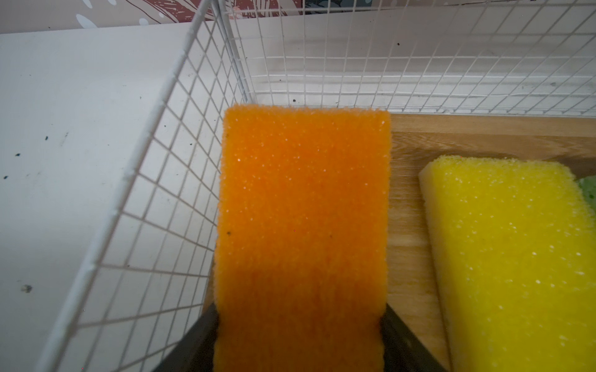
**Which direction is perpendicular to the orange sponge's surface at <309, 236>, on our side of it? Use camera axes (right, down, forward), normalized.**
[0.01, -0.09, -1.00]

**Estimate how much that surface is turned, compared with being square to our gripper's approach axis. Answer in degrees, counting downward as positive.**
-33

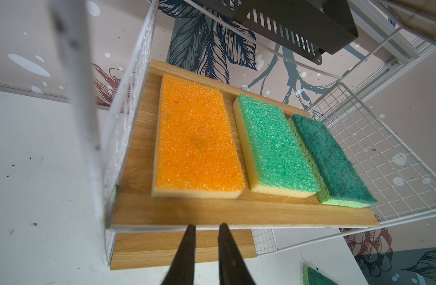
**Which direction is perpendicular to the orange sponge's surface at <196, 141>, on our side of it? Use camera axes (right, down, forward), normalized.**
[0.42, -0.56, -0.72]

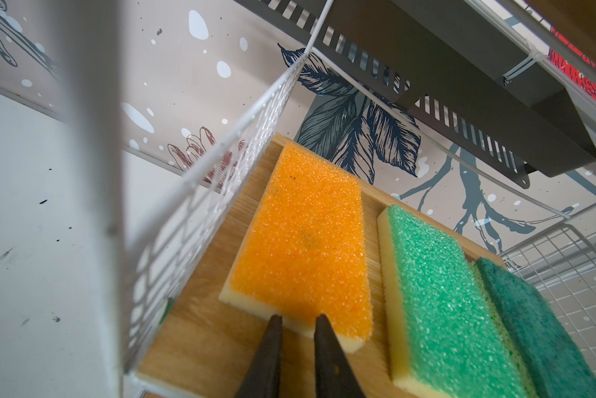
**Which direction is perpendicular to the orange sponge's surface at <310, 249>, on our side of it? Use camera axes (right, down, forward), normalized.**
[0.37, -0.66, -0.65]

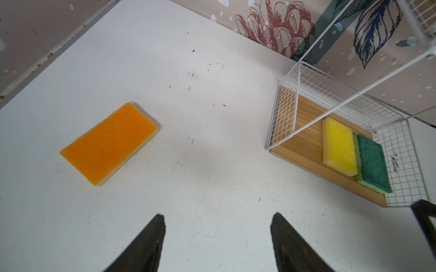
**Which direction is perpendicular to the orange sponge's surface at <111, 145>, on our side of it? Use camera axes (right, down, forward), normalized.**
[0.33, -0.36, -0.87]

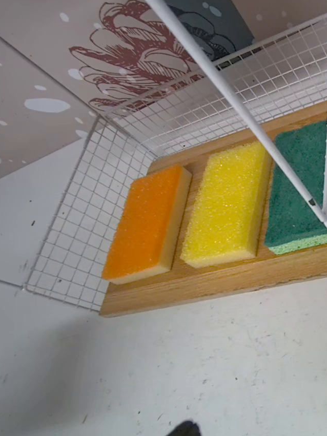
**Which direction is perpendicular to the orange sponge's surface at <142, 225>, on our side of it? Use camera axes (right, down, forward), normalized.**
[-0.70, -0.47, -0.53]

